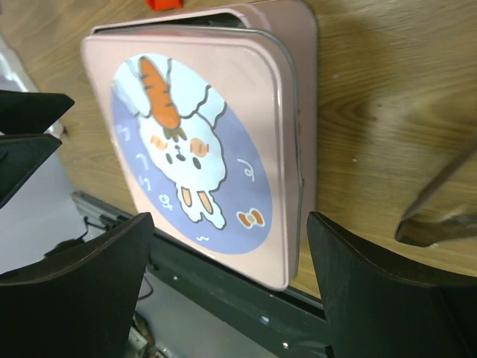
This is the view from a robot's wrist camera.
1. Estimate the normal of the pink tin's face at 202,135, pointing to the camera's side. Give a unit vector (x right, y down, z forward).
x=-0.62, y=0.50, z=-0.61
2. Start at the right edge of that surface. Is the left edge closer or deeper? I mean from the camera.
Deeper
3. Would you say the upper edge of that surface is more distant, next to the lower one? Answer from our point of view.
No
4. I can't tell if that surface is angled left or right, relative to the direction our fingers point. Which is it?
Left
